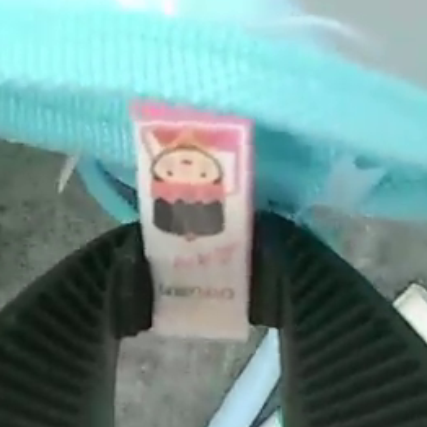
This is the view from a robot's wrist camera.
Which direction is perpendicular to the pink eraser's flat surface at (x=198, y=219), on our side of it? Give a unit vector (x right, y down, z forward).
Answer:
x=0.06, y=0.58, z=-0.81
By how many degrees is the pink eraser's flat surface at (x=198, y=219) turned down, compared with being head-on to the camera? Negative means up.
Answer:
36
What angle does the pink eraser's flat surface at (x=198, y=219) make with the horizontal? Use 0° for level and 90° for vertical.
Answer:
14°.
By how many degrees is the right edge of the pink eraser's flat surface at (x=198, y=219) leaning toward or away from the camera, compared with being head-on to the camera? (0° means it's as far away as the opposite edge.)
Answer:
3° away.
